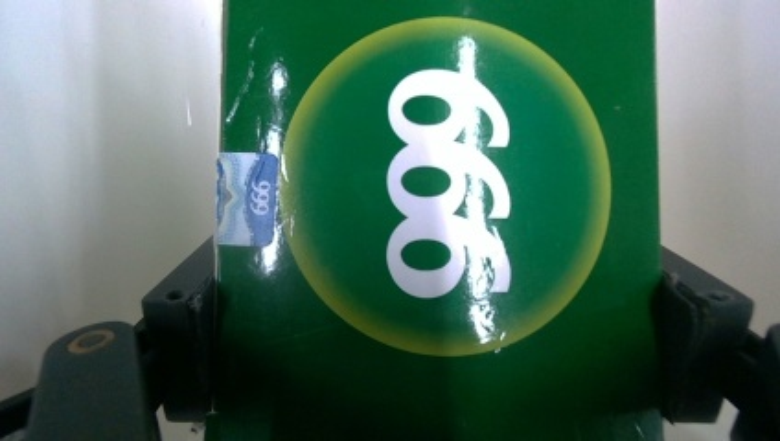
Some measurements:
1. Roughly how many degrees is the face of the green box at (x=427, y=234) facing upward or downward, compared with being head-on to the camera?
2° down
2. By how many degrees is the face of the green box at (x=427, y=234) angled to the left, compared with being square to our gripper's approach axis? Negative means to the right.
-1
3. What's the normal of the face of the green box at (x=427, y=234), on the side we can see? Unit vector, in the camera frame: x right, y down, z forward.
x=0.02, y=0.01, z=-1.00
